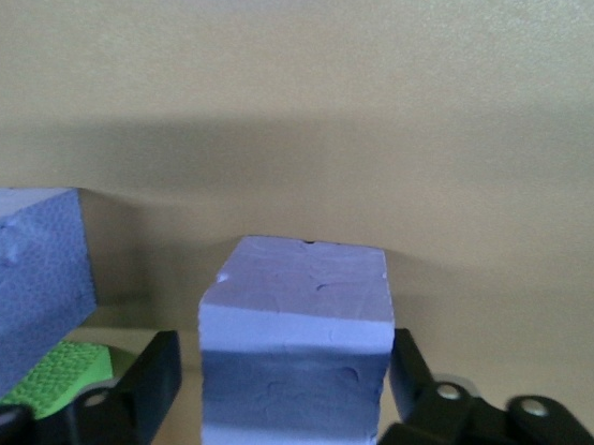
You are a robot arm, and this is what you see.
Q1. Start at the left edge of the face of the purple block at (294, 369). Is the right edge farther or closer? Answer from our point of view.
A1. Closer.

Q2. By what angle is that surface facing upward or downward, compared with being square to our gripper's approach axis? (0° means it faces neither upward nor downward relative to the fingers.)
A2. 8 deg down.

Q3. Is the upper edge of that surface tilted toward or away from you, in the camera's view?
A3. Toward.

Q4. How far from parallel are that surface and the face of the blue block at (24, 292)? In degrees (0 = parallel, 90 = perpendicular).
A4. 89 deg.

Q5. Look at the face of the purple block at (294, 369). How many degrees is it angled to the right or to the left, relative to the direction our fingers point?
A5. 5 deg left.

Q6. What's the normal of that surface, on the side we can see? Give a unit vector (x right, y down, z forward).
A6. (-0.12, 0.32, -0.94)

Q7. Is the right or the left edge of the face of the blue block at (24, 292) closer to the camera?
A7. Left.

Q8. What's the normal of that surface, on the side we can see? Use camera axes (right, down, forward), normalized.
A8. (0.99, -0.06, -0.12)

